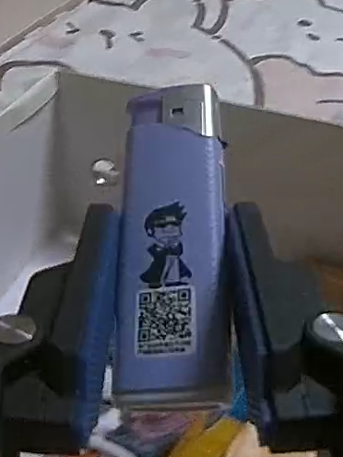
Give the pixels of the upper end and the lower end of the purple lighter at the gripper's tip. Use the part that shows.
<174, 83> and <167, 411>
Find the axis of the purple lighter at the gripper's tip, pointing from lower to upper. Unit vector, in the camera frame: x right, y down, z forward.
x=0.02, y=-0.86, z=0.50
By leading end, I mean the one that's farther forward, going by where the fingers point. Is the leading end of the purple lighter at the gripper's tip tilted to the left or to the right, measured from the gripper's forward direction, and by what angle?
To the right by 2 degrees.
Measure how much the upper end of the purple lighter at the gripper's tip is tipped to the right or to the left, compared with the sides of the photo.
To the right by 1 degree.
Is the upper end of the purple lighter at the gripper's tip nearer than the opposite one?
No.
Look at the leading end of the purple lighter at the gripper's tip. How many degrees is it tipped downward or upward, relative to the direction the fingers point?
Upward by 29 degrees.
